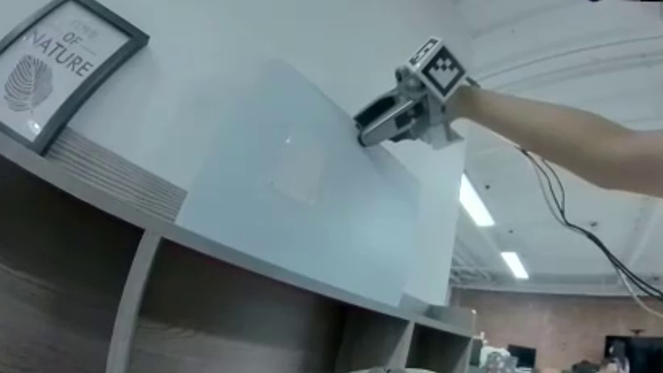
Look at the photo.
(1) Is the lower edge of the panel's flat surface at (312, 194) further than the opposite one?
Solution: no
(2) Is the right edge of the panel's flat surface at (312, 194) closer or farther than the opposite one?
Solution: farther
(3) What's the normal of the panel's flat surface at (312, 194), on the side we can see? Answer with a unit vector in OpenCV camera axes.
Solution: (0.56, -0.23, -0.80)
